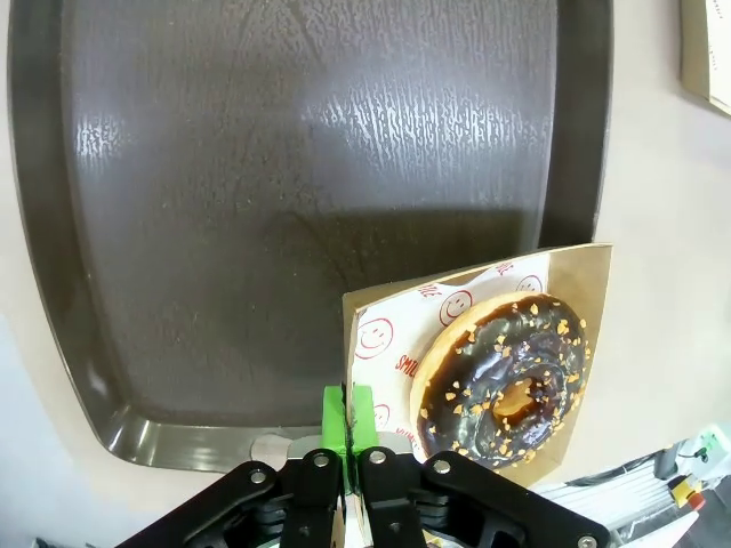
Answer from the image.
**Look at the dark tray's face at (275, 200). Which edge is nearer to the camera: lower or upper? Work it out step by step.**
Normal (right, down, forward): (0.10, 0.39, -0.91)
Result: upper

